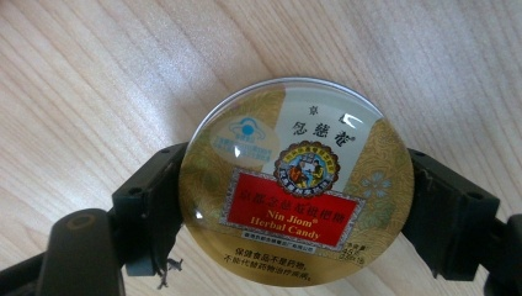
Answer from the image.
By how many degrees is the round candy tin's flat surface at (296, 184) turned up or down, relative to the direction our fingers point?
Down by 2 degrees.

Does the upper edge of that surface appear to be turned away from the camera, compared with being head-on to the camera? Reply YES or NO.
NO

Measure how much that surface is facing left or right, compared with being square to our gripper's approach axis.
Left by 2 degrees.

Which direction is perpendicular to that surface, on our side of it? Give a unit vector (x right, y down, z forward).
x=-0.03, y=0.35, z=-0.94

